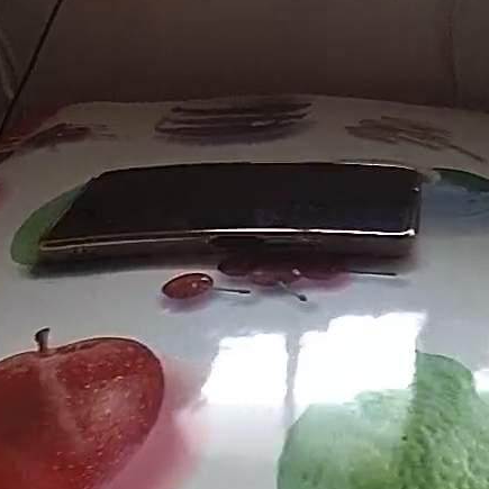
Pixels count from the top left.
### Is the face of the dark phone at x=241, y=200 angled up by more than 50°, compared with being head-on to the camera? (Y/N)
Y

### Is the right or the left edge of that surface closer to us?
the right edge

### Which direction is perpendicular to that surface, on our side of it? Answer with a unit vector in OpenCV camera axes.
x=-0.08, y=-0.86, z=-0.51

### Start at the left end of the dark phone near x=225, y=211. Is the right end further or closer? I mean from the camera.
closer

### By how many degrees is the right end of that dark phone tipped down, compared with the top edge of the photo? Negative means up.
-3

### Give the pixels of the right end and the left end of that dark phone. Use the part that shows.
x=421, y=211 and x=31, y=234

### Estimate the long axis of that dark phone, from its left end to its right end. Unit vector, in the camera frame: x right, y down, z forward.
x=0.99, y=0.00, z=-0.16

